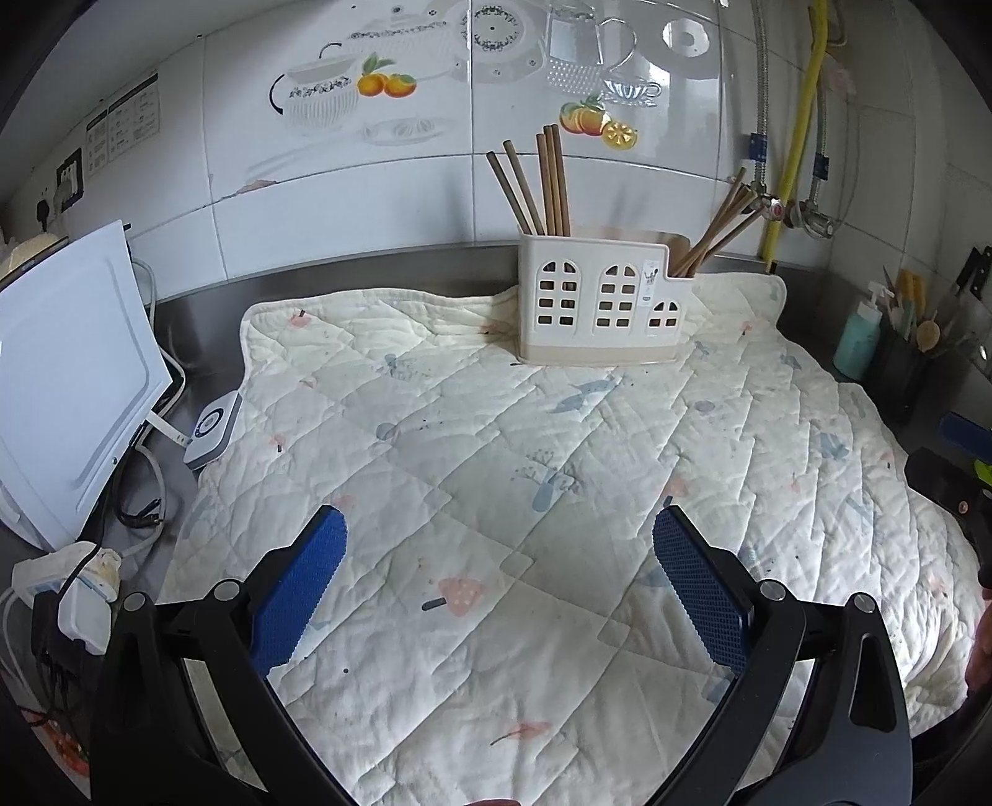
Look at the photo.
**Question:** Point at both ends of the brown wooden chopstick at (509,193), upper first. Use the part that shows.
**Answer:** (488,151) and (528,235)

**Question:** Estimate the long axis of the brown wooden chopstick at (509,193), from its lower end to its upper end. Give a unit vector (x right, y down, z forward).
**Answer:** [-0.39, -0.47, -0.79]

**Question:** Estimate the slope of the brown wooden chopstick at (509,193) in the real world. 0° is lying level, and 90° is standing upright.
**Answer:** 59°

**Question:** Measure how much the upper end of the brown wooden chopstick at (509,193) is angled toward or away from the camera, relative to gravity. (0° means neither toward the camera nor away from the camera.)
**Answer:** 22° toward

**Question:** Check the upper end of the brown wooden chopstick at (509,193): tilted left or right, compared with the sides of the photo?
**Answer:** Left

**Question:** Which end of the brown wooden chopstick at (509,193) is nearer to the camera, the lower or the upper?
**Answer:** Upper

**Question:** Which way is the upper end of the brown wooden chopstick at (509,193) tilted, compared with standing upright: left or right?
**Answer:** Left

